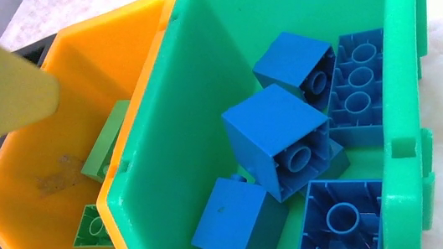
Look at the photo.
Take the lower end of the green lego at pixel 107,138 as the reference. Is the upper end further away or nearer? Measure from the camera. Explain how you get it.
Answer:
Ends: upper 123,98; lower 90,179
Axis, lower to upper (right, down, forward): x=0.24, y=-0.82, z=0.52
Result: further away
